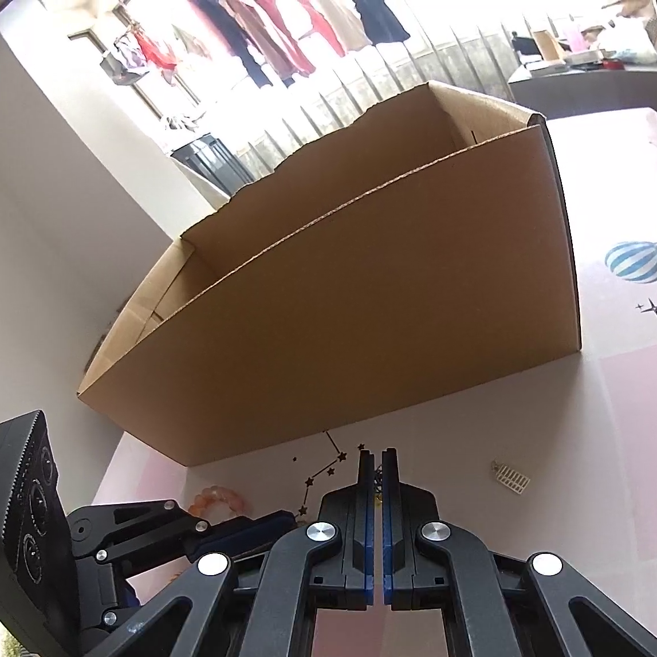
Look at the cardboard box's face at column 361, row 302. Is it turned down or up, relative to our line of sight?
down
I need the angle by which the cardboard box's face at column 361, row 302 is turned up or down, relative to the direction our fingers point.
down by 40 deg
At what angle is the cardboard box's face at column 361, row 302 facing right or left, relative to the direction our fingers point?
right by 3 deg
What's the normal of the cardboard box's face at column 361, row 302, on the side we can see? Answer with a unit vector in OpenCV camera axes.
[-0.06, 0.73, -0.68]
